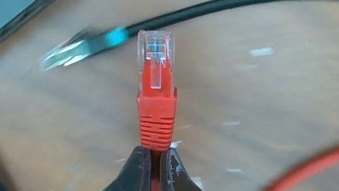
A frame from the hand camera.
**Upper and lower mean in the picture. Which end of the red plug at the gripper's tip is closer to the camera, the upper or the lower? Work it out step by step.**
Ends: upper x=156, y=31; lower x=157, y=151
Axis, lower to upper (right, down, forward): (0.01, -0.93, -0.37)
Result: The upper end

